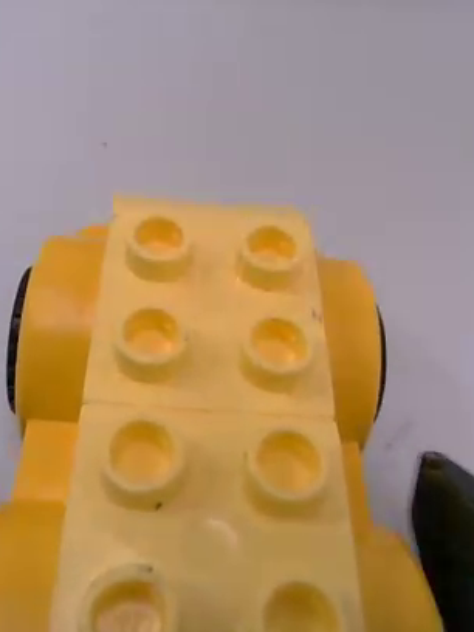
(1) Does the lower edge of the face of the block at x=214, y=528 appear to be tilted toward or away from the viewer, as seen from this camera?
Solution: toward
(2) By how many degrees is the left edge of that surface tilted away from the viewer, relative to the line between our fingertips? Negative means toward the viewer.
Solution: -4
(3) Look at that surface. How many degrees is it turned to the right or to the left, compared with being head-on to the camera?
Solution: right by 5°
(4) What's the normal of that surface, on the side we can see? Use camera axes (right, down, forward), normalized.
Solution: x=0.11, y=-0.60, z=-0.79
